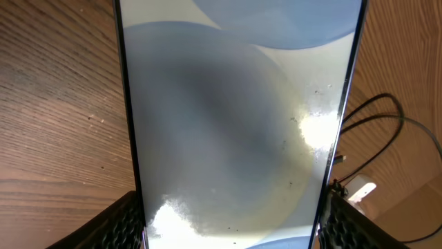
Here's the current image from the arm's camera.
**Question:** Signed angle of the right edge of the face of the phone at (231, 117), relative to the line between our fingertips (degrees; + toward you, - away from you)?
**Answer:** -2

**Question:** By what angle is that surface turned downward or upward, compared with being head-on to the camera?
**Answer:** downward by 19 deg

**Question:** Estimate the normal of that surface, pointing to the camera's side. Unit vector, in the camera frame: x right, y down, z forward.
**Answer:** x=0.03, y=0.35, z=-0.94

